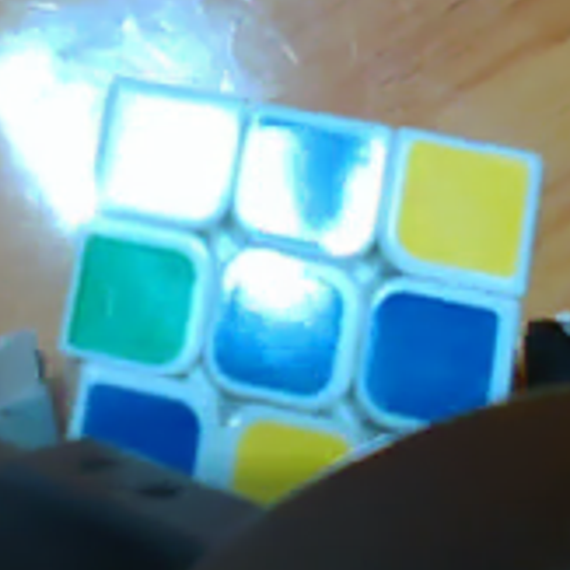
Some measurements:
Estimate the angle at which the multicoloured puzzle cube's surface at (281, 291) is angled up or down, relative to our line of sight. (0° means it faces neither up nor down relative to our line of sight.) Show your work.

Normal (right, down, forward): [0.05, -0.02, -1.00]
Result: 1 deg up

